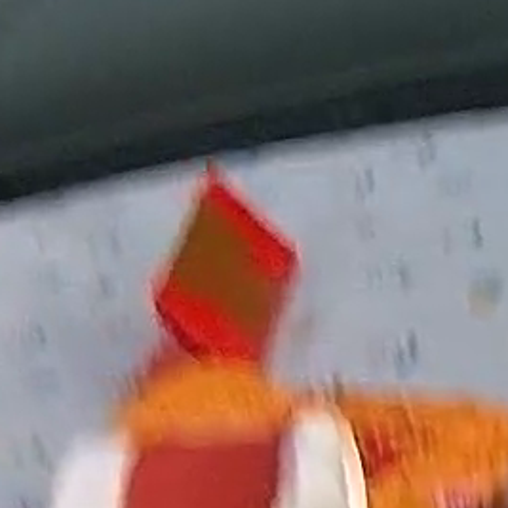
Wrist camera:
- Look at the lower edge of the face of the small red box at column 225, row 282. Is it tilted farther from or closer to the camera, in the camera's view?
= closer
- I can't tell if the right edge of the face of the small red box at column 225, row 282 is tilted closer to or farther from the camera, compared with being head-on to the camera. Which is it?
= farther
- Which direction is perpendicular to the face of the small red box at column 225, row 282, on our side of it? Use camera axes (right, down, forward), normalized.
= [0.67, -0.47, -0.57]
